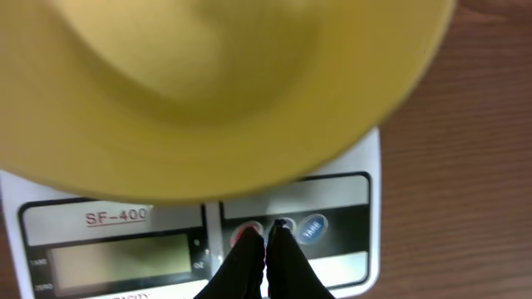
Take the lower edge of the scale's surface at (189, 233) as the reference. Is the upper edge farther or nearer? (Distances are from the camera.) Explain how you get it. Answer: Normal (right, down, forward): x=0.17, y=0.13, z=-0.98
Result: nearer
